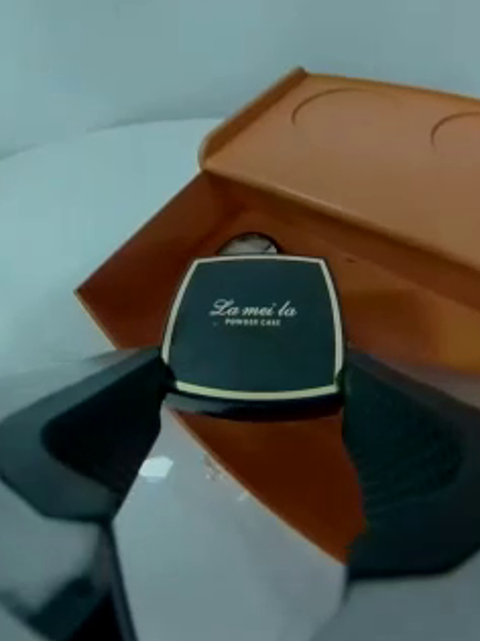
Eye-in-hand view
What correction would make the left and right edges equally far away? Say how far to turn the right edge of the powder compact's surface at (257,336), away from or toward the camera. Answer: turn it 7 deg away from the camera
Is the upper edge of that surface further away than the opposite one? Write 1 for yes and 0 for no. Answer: 1
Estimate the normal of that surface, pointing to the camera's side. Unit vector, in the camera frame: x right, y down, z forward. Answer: x=-0.15, y=-0.51, z=-0.85
